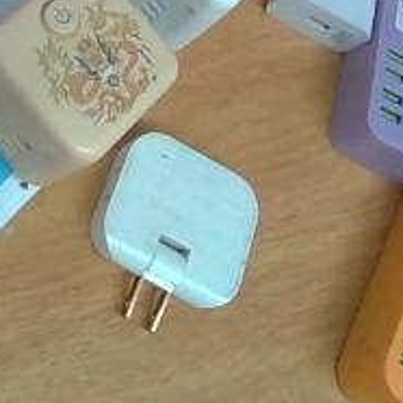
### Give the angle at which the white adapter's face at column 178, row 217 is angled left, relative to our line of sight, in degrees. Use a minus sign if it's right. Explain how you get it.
Normal (right, down, forward): (0.45, -0.17, -0.88)
Result: -26

